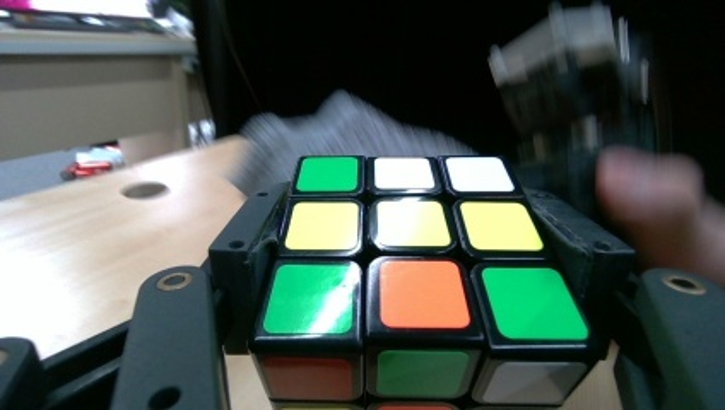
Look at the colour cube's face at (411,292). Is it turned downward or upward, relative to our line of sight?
upward
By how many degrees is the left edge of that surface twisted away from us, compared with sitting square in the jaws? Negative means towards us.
2
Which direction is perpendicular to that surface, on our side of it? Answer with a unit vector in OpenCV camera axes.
x=-0.03, y=-0.74, z=-0.67
